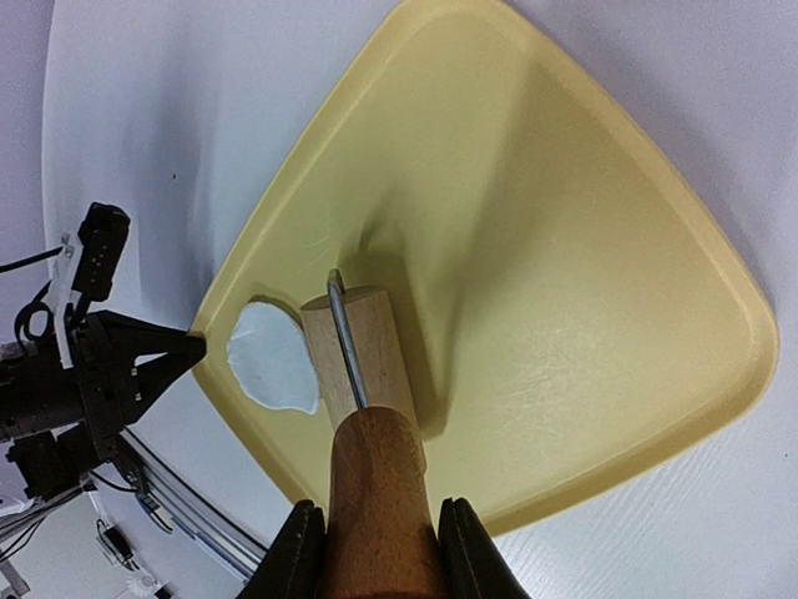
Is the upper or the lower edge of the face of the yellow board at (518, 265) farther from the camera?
lower

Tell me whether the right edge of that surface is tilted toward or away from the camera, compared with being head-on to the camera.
toward

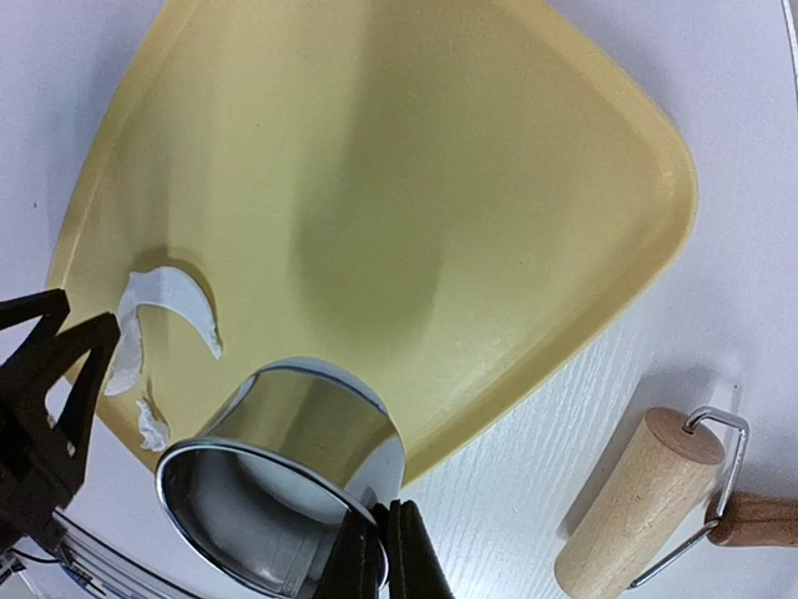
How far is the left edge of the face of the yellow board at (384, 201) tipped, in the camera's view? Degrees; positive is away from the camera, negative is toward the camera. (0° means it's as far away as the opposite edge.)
14

